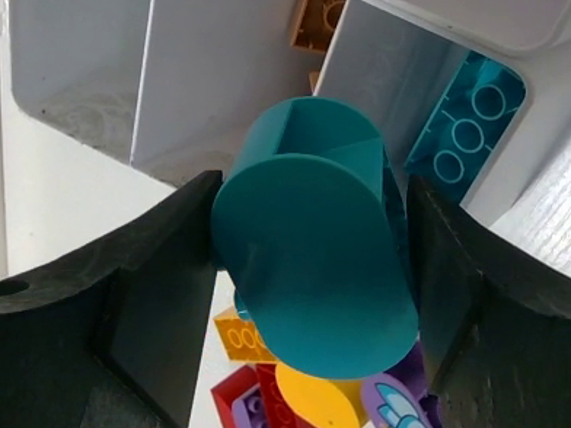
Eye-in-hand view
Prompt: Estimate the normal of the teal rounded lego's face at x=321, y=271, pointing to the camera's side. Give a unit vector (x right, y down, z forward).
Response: [-0.21, 0.53, -0.82]

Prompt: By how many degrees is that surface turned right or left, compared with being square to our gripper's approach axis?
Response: Left by 8 deg.

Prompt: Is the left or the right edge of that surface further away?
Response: The left edge.

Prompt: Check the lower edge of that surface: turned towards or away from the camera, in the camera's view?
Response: Away from the camera.

